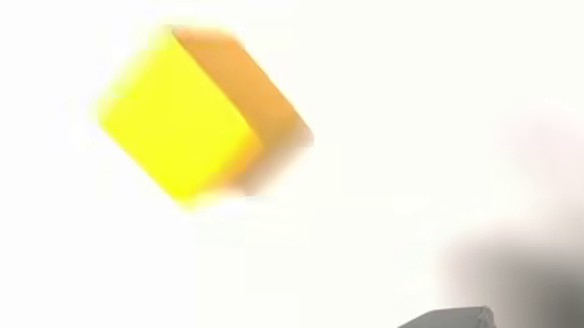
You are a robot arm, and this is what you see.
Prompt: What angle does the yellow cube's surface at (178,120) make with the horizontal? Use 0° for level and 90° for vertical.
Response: 1 deg.

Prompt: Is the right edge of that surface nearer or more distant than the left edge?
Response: Nearer.

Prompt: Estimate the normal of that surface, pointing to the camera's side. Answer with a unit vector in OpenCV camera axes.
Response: (-0.37, 0.17, -0.91)

